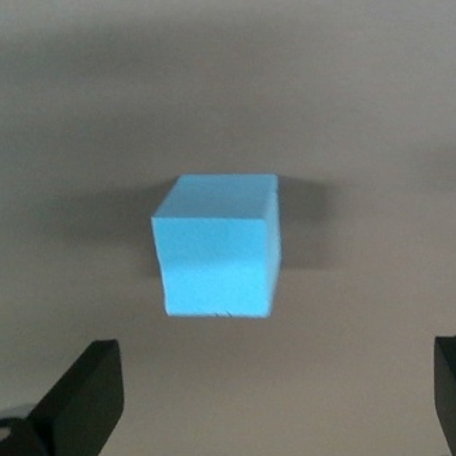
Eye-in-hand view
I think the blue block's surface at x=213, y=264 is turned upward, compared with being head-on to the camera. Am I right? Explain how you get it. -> Normal (right, down, forward): (-0.18, 0.41, -0.89)
Result: nope
